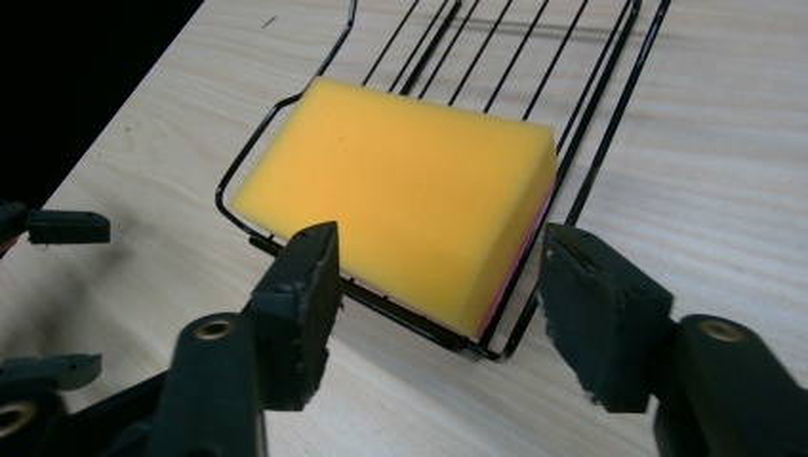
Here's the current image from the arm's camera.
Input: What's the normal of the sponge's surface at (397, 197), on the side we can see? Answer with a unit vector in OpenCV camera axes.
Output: x=-0.35, y=-0.36, z=-0.86
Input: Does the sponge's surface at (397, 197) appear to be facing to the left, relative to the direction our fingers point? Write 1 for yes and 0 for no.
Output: 1
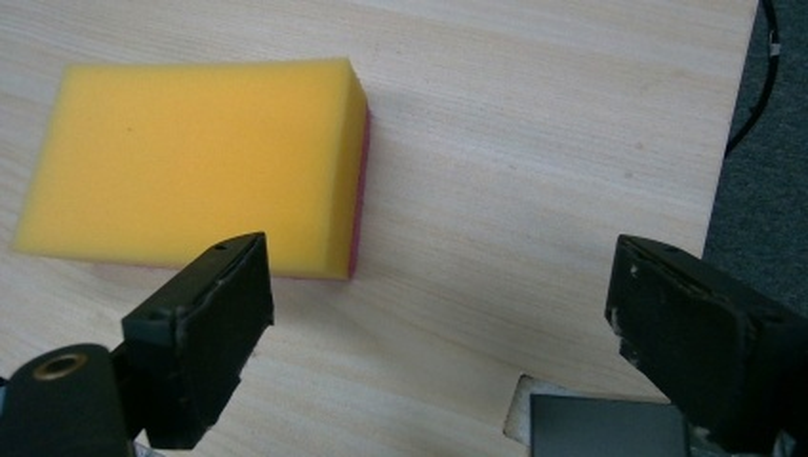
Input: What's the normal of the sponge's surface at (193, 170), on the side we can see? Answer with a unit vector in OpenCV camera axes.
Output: x=-0.13, y=-0.19, z=-0.97
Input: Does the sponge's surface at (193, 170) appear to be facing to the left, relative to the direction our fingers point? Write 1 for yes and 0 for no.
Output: 1
